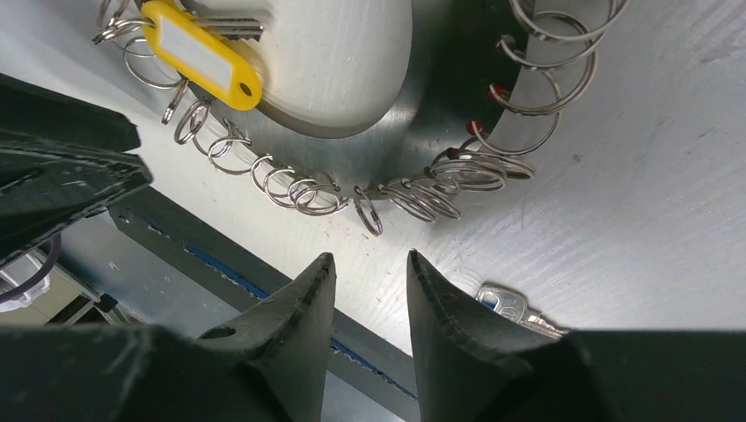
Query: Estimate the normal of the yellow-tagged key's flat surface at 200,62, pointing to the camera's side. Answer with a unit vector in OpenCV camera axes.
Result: [-0.38, 0.66, -0.65]
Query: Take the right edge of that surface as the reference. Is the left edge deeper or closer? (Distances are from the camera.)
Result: Deeper
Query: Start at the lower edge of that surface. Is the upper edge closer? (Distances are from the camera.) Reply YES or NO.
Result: YES
